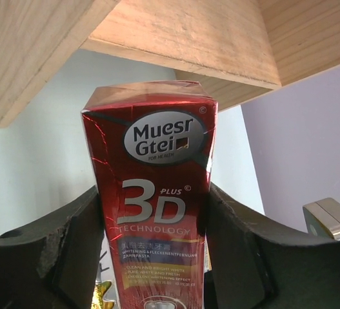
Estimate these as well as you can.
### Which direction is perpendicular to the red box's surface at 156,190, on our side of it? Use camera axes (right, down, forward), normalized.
(0.03, 0.43, -0.90)

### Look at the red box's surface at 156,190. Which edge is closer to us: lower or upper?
upper

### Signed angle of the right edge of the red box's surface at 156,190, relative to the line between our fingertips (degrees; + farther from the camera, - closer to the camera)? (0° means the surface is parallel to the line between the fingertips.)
-1

